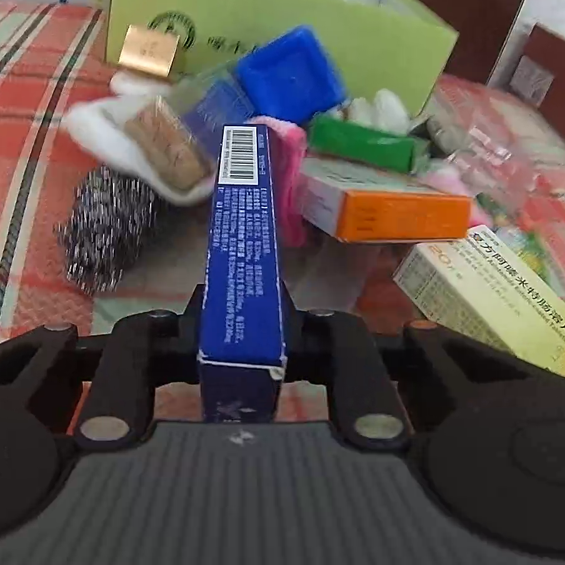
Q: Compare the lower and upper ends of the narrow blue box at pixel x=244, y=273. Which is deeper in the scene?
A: Upper
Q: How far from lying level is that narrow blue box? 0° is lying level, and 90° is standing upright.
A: 4°
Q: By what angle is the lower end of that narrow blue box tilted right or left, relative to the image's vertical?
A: 0°
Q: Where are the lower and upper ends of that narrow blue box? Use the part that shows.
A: x=243, y=422 and x=244, y=124
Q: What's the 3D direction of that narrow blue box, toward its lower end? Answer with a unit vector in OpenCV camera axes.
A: (0.06, 0.73, -0.68)
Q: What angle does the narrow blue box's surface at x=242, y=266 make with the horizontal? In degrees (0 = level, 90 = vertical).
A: 16°
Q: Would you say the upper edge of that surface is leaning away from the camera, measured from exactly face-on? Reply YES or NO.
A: YES
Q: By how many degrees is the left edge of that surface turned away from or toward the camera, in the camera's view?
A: 0°
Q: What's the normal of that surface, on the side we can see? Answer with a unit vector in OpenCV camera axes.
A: (0.05, -0.70, -0.71)
